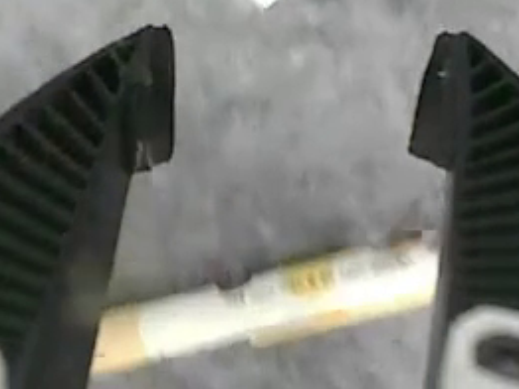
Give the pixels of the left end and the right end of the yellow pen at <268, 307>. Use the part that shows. <89, 348> and <443, 268>
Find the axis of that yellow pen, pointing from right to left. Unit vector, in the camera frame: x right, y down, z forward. x=-0.92, y=0.23, z=0.33
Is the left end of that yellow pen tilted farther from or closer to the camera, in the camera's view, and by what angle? 21° farther
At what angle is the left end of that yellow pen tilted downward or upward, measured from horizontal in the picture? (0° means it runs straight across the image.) 13° down
